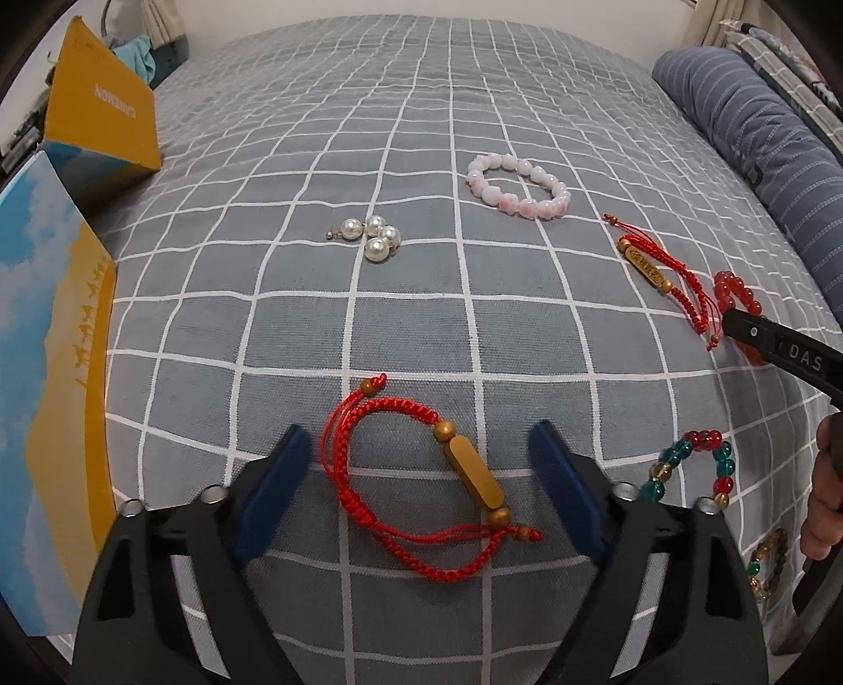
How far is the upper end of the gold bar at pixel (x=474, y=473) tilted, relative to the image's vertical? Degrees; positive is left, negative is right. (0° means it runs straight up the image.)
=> 33
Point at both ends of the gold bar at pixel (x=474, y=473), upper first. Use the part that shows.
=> (x=452, y=438) and (x=497, y=508)
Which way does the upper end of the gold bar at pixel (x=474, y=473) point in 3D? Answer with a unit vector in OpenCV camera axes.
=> [-0.52, -0.77, 0.38]
